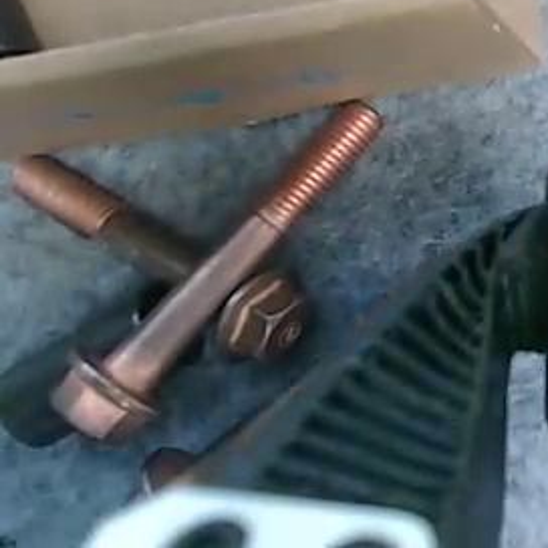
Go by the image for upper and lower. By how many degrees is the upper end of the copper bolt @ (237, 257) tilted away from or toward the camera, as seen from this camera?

away by 4°

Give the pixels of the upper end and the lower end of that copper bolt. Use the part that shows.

(371, 109) and (81, 432)

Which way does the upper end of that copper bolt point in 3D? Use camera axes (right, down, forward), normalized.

[0.63, -0.78, 0.08]

